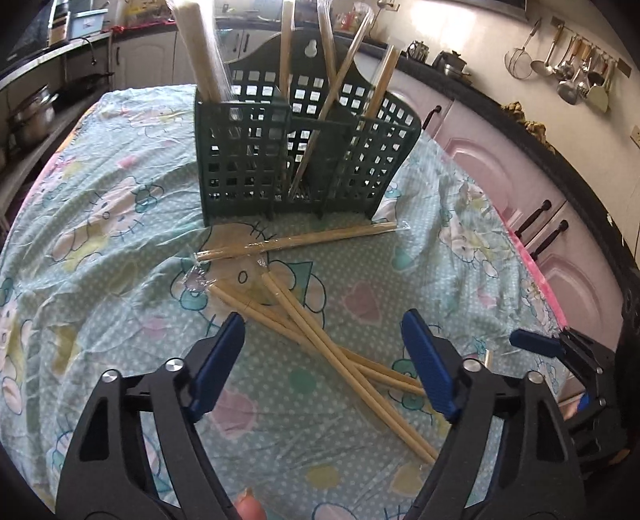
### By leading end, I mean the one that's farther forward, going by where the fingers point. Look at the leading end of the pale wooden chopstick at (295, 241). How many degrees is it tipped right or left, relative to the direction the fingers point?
64 deg right.

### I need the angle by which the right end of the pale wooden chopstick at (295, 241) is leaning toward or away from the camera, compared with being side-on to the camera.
23 deg away from the camera.

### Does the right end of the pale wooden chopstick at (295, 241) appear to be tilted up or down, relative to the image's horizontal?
Up.

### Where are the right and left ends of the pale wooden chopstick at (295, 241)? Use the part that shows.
(396, 225) and (195, 258)

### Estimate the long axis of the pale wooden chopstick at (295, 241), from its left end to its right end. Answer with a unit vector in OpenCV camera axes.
x=0.90, y=-0.18, z=0.41

